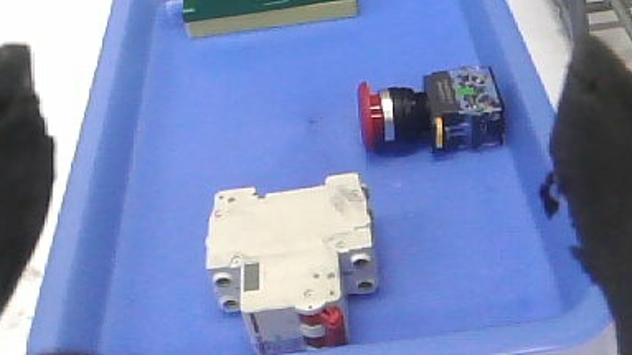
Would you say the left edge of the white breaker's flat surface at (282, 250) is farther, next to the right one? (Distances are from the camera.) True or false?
True.

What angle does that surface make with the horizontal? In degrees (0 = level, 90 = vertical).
1 degree.

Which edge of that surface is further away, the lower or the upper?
The upper edge.

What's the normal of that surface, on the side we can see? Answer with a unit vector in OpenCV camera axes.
x=-0.14, y=-0.63, z=-0.77

